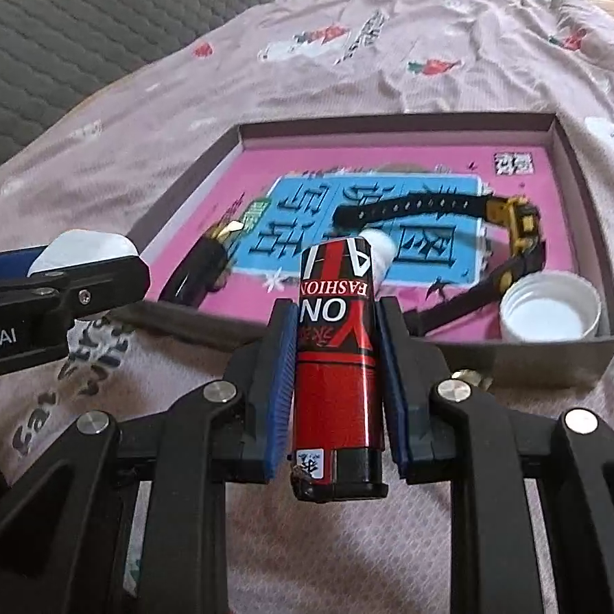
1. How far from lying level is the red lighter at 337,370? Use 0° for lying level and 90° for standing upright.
7°
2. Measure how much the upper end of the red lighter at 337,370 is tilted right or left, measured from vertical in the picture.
0°
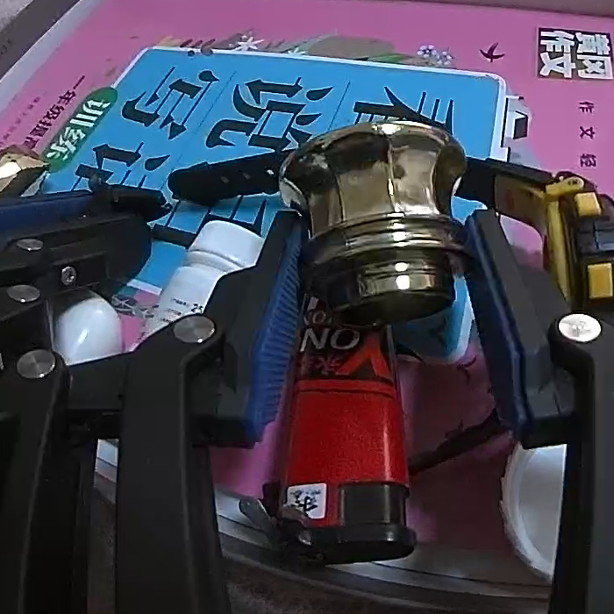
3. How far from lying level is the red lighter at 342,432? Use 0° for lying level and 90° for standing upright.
24°
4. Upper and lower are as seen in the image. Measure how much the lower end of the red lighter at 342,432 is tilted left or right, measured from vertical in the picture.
left by 1°
